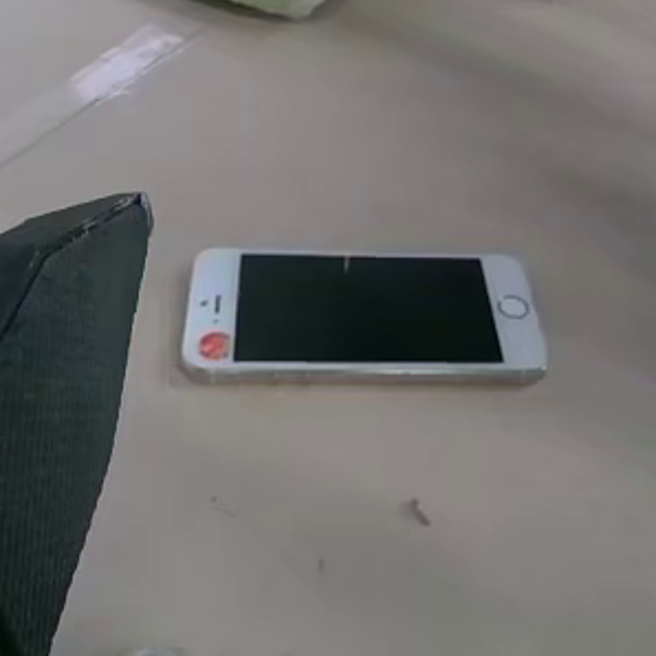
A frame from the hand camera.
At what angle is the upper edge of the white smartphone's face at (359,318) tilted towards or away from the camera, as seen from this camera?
away by 41 degrees
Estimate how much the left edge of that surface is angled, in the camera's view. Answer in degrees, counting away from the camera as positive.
-5
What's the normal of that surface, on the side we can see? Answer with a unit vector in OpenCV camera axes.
(0.04, -0.64, -0.76)
